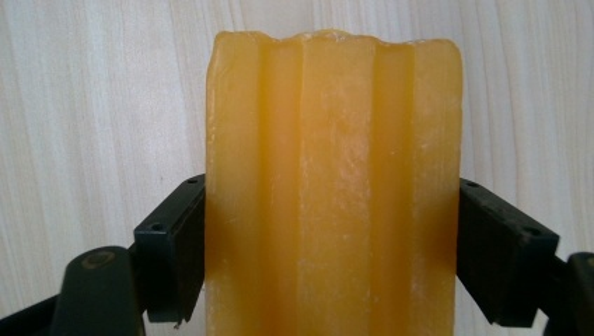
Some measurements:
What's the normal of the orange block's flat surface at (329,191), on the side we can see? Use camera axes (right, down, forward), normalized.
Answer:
[-0.01, 0.02, -1.00]
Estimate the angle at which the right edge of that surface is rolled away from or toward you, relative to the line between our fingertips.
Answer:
1 deg toward me
